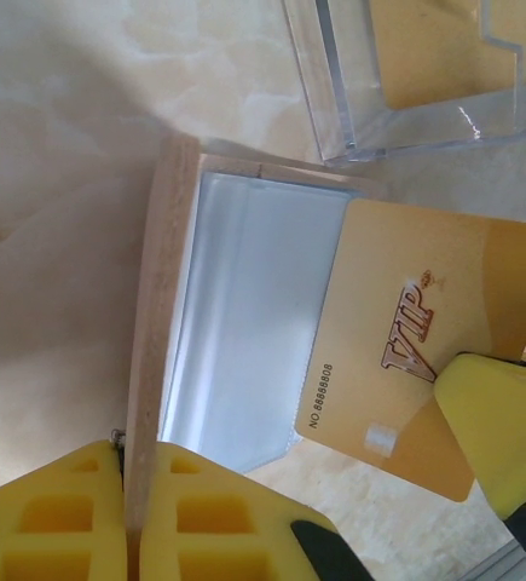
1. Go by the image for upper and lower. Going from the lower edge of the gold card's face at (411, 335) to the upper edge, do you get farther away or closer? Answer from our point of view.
closer
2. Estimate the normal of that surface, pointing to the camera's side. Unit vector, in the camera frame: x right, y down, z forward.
[-0.31, 0.11, -0.95]
